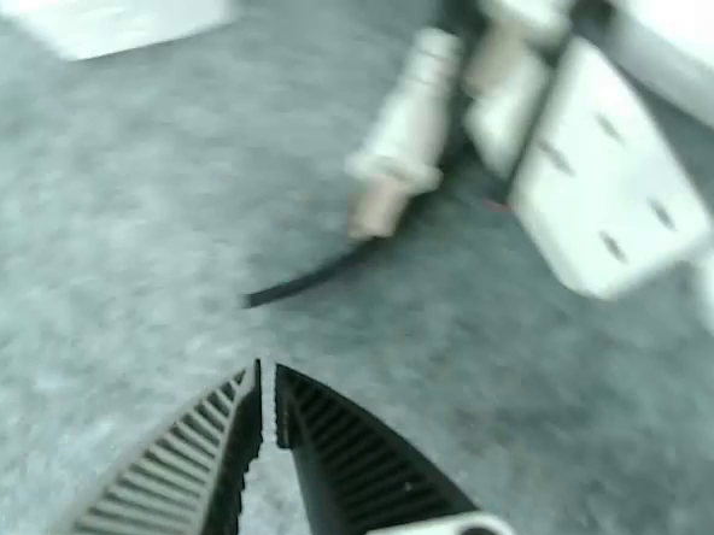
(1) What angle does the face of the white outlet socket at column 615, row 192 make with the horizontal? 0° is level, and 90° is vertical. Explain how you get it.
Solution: Normal (right, down, forward): (-0.07, 0.12, -0.99)
Up: (-0.06, 0.02, -1.00)
Result: 6 degrees
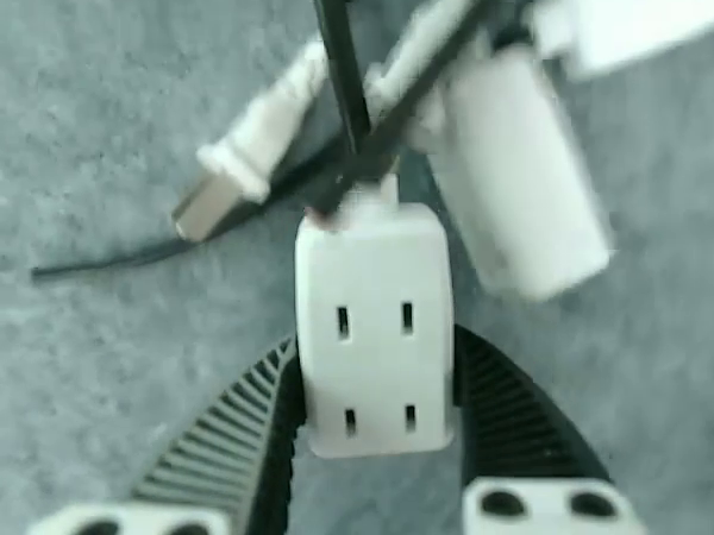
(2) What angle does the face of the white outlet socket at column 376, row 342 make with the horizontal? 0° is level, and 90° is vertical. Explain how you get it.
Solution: Normal (right, down, forward): (-0.02, 0.33, -0.94)
Up: (0.07, 0.17, -0.98)
Result: 11 degrees
